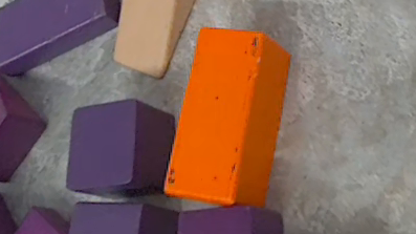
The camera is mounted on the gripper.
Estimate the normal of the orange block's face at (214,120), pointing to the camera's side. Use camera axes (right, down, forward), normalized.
(-0.42, -0.17, -0.89)
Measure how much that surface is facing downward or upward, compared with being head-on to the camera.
Upward by 11 degrees.
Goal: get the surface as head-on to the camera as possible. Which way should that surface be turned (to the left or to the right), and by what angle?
Turn it to the right by 25 degrees.
